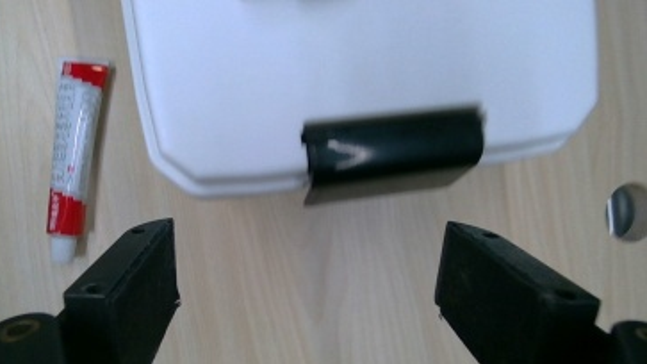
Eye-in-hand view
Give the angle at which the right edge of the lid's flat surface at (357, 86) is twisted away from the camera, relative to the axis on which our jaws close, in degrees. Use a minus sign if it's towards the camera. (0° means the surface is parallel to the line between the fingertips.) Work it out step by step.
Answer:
Normal (right, down, forward): [0.26, -0.02, -0.97]
Line between the fingertips: [0.99, 0.01, 0.15]
Result: 7
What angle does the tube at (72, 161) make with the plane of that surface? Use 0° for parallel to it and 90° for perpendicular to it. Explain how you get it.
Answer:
Ends: upper (84, 58); lower (61, 261)
Axis, lower to upper (right, down, forward): [0.05, -0.99, 0.16]
Other normal: [0.26, -0.02, -0.97]
Result: 7 degrees
